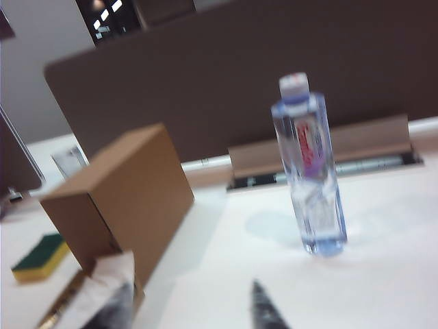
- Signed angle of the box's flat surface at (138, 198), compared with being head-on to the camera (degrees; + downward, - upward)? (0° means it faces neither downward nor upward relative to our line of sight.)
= -9
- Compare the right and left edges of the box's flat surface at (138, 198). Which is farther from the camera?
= right
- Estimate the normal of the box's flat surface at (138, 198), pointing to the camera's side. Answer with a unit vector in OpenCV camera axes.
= [0.90, -0.15, -0.40]
